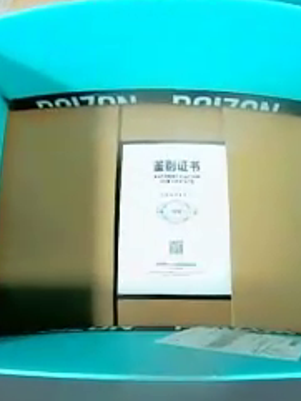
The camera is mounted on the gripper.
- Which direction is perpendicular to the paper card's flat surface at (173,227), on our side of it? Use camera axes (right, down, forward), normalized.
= [-0.07, -0.27, -0.96]
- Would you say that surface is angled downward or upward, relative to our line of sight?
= Up
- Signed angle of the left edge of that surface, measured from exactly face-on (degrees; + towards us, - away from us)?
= 0
